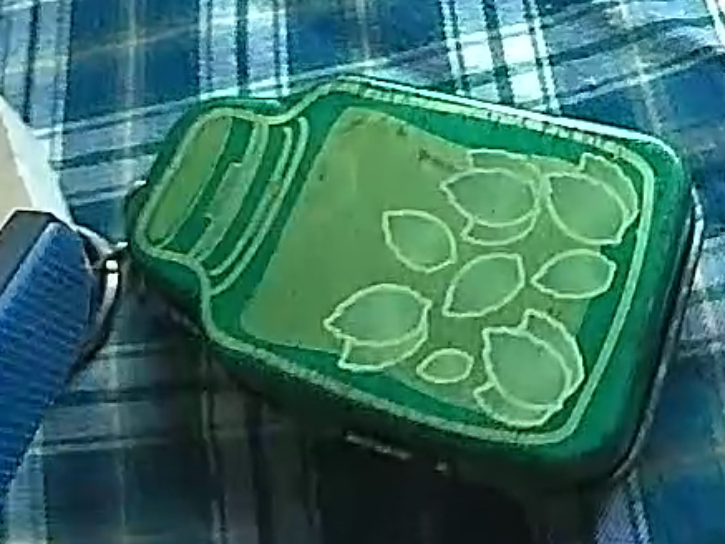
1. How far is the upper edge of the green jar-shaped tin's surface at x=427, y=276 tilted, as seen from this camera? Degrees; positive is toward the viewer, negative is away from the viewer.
-18
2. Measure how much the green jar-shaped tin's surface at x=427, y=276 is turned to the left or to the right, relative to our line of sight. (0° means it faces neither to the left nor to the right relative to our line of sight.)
12 degrees left
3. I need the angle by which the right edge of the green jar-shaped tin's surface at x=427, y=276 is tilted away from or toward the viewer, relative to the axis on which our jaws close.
11 degrees toward
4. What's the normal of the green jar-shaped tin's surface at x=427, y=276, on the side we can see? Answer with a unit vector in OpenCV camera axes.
x=-0.26, y=-0.32, z=-0.91
